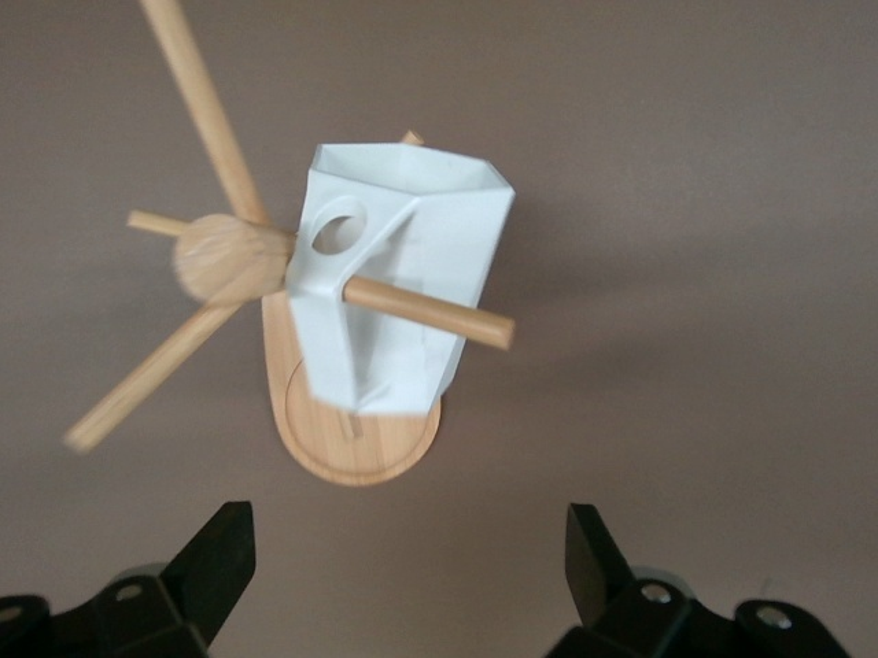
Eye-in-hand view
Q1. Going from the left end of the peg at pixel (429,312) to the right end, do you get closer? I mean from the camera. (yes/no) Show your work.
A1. Ends: right (514,336); left (343,287)
Axis, left to right (right, down, forward): x=0.94, y=0.27, z=-0.21
Result: yes

